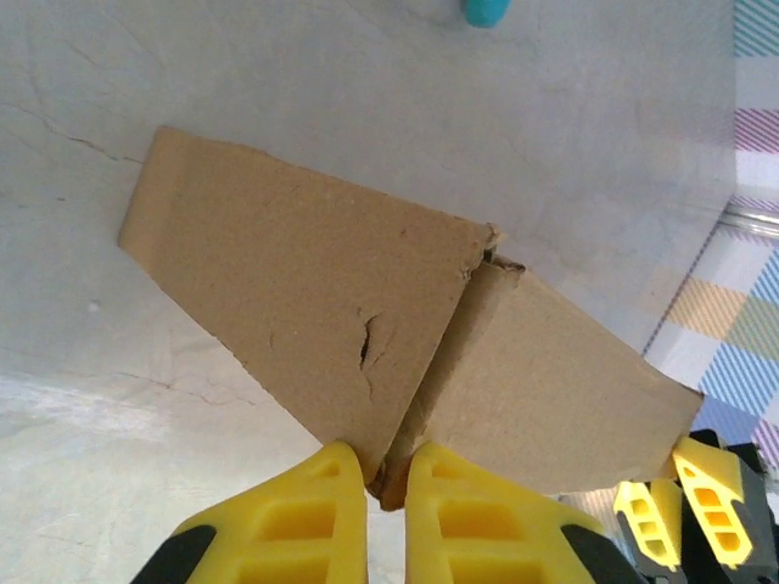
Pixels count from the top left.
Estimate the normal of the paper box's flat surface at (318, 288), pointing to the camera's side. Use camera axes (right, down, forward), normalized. [-0.64, -0.13, -0.76]
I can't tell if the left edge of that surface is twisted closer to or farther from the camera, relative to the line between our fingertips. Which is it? farther
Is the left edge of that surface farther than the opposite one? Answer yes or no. yes
